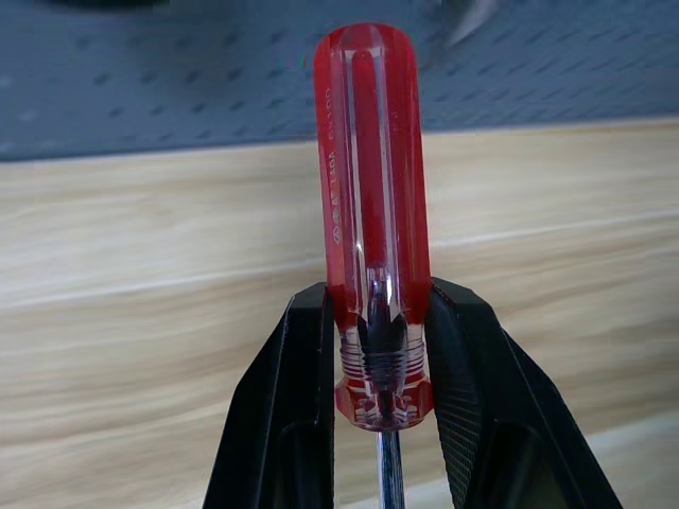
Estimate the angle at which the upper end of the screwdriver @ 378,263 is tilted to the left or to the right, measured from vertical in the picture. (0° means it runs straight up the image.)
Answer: 3 deg left
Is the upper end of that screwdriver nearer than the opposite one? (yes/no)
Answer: yes
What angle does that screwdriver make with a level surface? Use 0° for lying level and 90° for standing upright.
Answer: 34 deg
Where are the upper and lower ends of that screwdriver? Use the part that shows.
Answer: 365,23 and 390,508
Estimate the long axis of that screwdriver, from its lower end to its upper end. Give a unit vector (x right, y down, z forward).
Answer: [-0.07, -0.99, -0.16]
